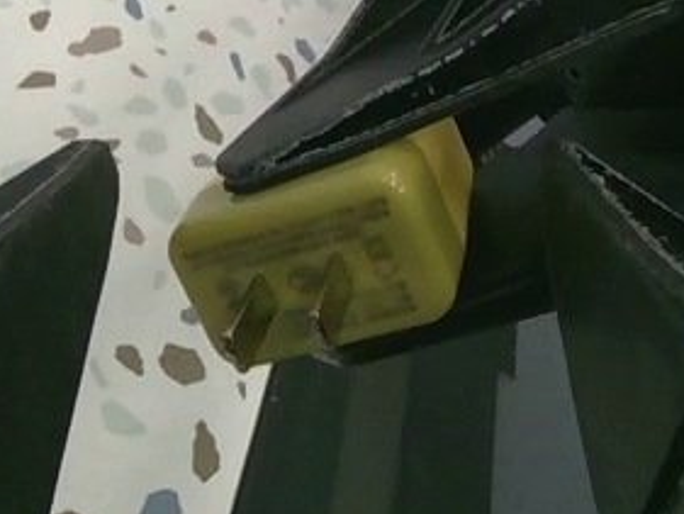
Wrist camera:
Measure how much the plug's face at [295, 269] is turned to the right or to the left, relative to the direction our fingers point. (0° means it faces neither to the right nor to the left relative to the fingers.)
12 degrees left

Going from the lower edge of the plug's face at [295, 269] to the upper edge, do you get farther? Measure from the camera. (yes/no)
No

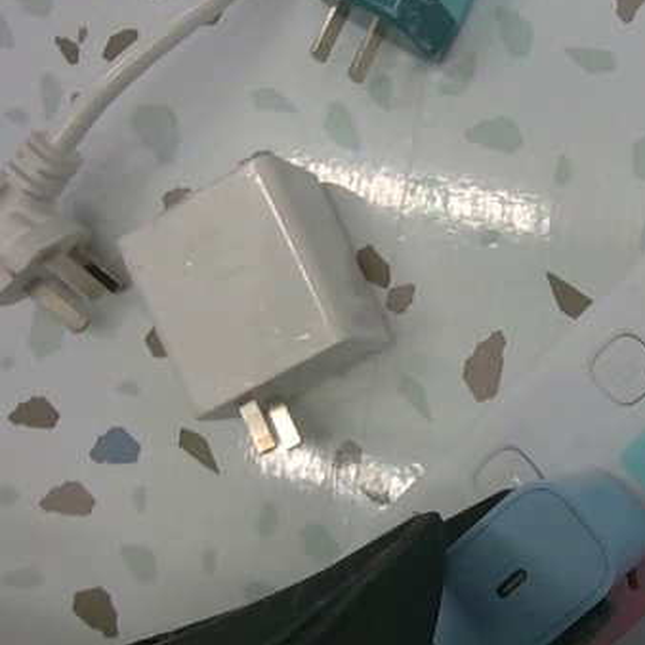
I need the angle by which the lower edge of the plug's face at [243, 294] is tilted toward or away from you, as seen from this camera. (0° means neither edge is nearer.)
5 degrees toward

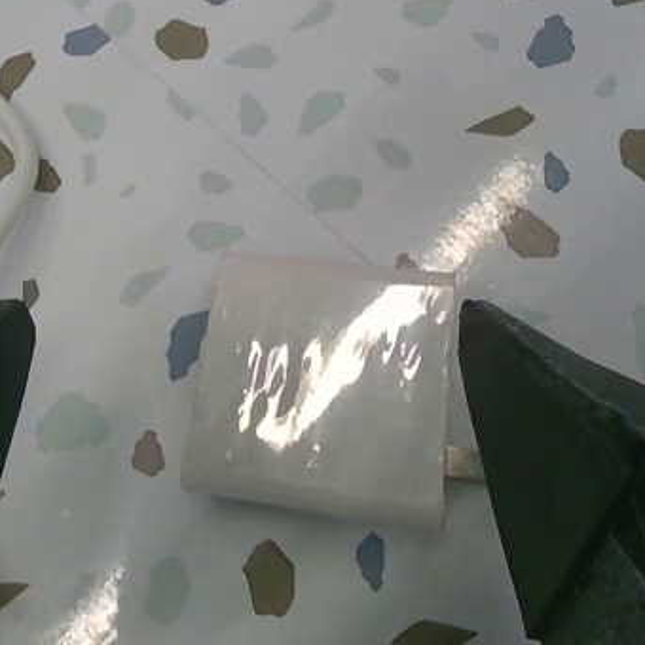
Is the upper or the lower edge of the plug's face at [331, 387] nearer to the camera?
Lower

